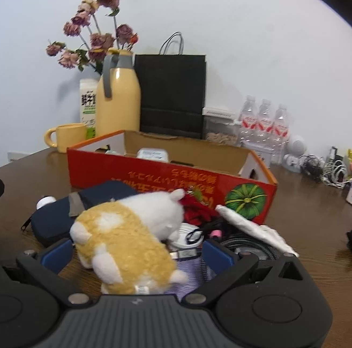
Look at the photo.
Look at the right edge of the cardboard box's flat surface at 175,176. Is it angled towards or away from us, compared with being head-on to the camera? towards
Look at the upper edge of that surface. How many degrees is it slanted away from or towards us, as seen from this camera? 22 degrees towards
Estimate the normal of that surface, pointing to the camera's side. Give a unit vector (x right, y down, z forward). (-0.20, 0.36, -0.91)
